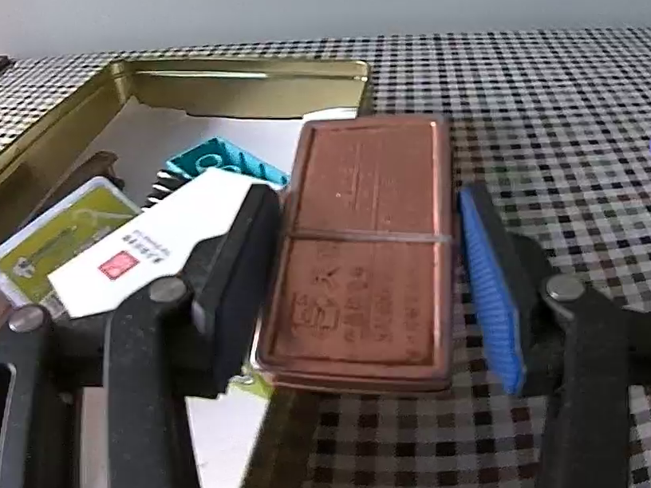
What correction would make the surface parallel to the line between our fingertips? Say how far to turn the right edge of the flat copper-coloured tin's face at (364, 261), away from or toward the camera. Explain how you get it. Normal (right, down, forward): (-0.14, -0.47, -0.87)
Line between the fingertips: (1.00, 0.02, -0.07)
Result: Turn it 5° away from the camera.
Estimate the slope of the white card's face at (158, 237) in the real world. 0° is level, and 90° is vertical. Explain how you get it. Normal (right, down, forward): (-0.18, -0.74, -0.65)
Up: (-0.09, -0.71, -0.70)
Result: 7°.
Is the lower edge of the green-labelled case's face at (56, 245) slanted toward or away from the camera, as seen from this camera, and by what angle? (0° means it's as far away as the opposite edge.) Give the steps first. Normal (right, down, forward): (0.30, -0.57, -0.76)
Result: 34° toward the camera.
